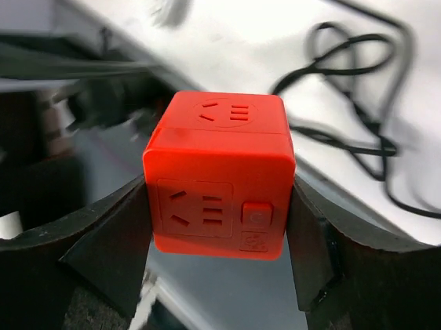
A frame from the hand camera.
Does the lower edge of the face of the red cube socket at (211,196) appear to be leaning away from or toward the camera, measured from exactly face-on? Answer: Away from the camera
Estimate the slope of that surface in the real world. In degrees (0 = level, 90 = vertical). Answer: 30 degrees
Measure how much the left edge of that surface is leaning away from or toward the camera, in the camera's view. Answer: Away from the camera by 8 degrees
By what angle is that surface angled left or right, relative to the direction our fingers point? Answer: Left by 3 degrees
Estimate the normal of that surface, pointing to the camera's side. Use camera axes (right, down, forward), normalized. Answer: (-0.09, 0.48, -0.87)
